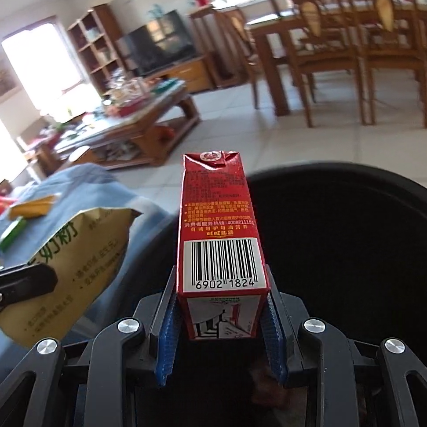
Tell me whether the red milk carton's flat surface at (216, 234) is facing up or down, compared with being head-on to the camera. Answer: up
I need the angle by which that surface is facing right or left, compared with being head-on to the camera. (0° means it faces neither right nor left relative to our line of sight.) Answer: left by 1°
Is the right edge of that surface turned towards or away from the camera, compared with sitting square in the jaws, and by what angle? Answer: towards by 1°
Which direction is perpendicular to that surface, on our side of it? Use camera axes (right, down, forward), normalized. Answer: (-0.02, -0.70, -0.71)
